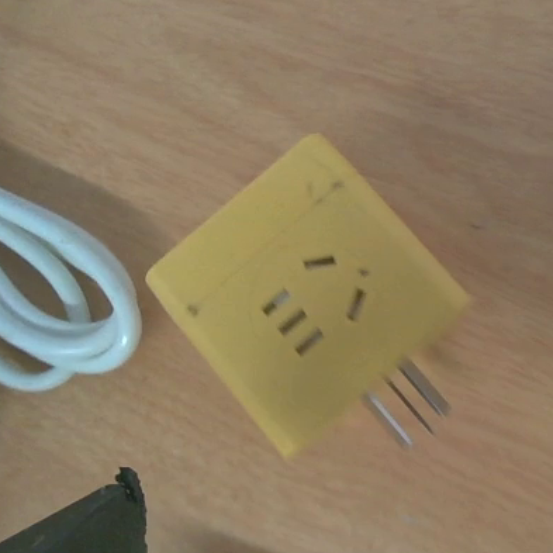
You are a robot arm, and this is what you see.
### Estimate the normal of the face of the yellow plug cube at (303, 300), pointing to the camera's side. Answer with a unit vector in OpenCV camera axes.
x=-0.25, y=-0.19, z=-0.95

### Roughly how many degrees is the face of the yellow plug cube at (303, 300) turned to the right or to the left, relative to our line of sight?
12 deg to the left

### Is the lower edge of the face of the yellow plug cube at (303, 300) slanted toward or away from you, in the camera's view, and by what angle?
9 deg toward me

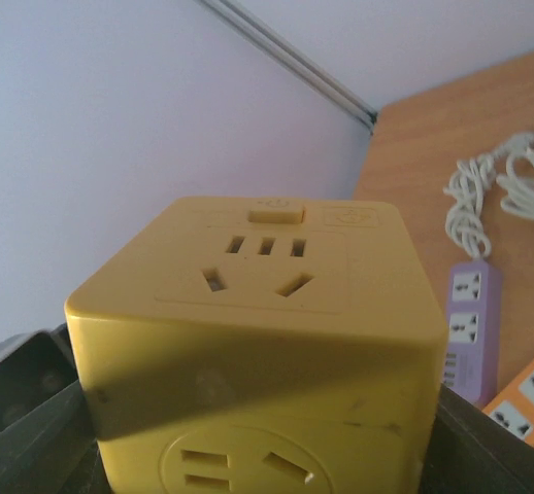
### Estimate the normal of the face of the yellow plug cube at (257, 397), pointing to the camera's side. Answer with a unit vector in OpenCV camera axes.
x=-0.14, y=0.40, z=-0.91

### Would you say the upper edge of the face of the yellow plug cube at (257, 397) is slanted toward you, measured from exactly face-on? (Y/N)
Y

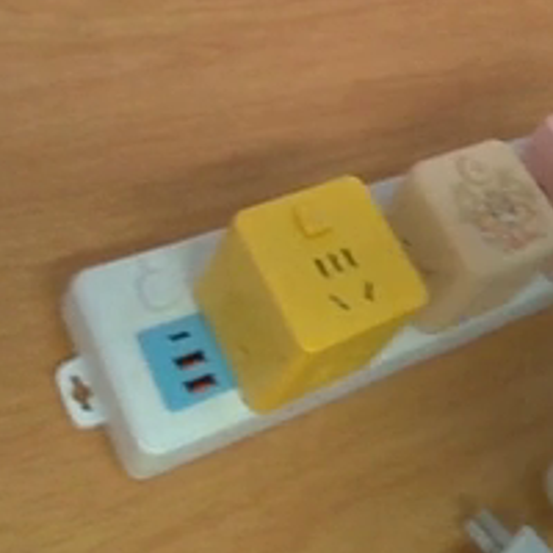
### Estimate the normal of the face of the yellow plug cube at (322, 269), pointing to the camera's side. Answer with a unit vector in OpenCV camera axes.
x=0.32, y=-0.42, z=-0.85

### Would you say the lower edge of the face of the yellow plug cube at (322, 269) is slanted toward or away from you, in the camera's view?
toward me

